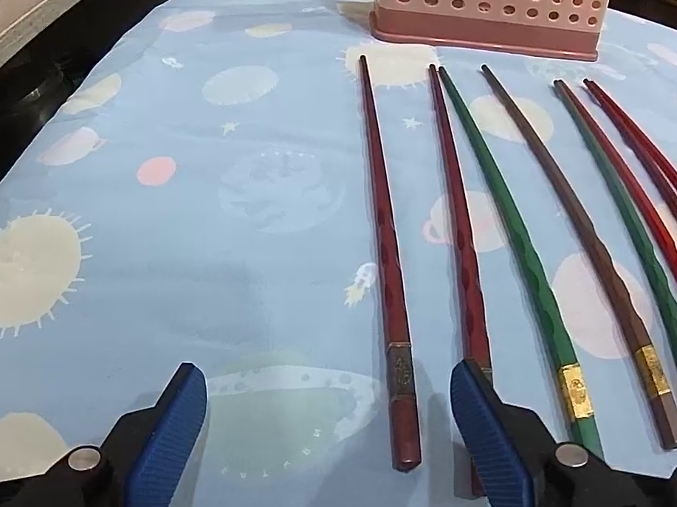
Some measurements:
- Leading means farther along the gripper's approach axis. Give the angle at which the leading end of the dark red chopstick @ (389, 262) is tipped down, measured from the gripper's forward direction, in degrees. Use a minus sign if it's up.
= -35
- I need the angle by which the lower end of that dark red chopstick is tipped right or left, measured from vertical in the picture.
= Right by 6°
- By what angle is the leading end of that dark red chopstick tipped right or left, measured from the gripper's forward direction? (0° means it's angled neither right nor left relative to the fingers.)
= 0°
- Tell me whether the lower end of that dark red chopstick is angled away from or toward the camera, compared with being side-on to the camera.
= Toward the camera
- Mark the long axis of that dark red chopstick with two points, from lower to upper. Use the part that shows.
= (408, 471) and (361, 55)
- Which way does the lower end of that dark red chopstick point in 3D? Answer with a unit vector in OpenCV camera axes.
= x=0.02, y=0.77, z=-0.63
